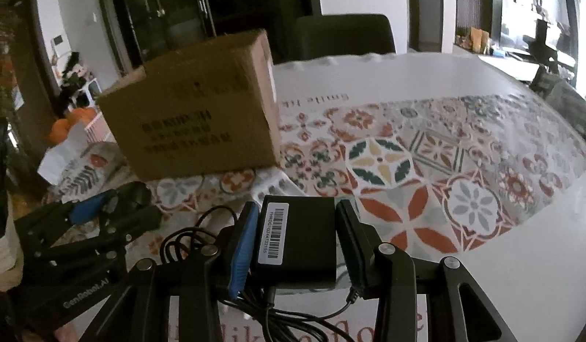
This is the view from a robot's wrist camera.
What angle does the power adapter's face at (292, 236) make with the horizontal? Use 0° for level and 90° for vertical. 6 deg.
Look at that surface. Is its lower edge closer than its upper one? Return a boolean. True
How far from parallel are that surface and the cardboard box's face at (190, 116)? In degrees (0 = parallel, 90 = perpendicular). 87 deg.
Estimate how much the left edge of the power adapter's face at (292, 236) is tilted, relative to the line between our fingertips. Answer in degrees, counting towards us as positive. -3
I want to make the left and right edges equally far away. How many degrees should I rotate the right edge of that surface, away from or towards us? Turn it away from us by 5 deg.
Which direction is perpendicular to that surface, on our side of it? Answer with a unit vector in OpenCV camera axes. (-0.07, -0.75, -0.66)
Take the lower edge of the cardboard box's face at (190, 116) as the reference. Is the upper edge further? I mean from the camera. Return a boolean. False
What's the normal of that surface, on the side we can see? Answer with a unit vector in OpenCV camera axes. (0.04, 0.70, -0.71)
